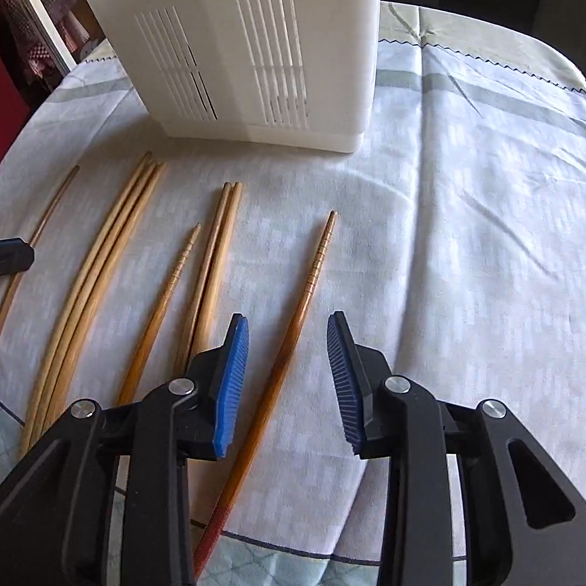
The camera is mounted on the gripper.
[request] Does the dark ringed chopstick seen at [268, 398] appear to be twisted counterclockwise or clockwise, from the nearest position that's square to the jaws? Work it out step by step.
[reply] Ends: upper [335, 211]; lower [193, 574]
Axis, lower to upper (right, down, forward): x=0.34, y=-0.91, z=0.24
Fingers: x=-0.03, y=-0.39, z=0.92
Result: clockwise
